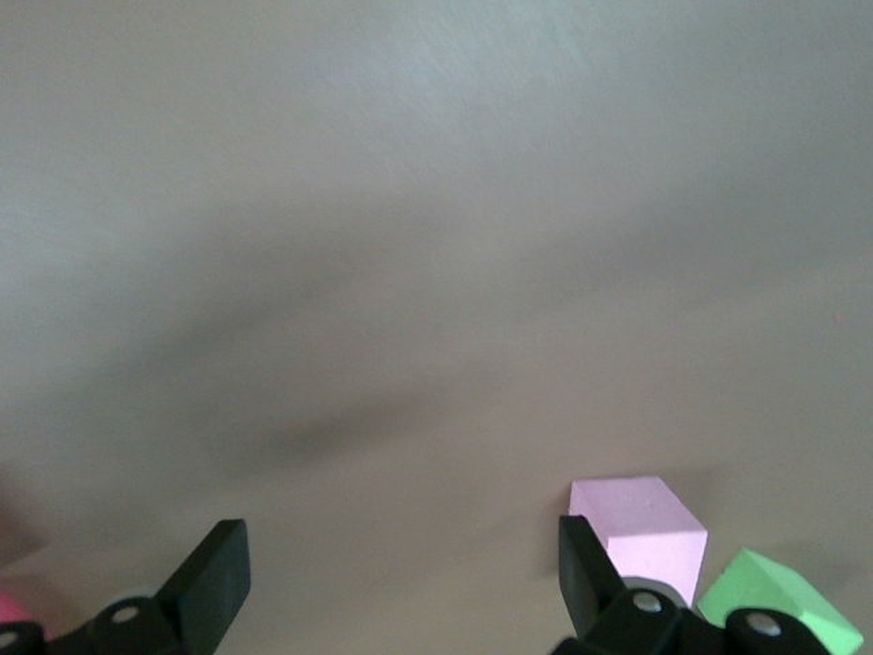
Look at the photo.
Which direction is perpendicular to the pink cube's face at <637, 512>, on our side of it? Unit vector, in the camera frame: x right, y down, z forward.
x=0.01, y=-0.94, z=-0.33

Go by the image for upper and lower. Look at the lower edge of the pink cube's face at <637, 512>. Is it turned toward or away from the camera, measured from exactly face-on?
Toward the camera.

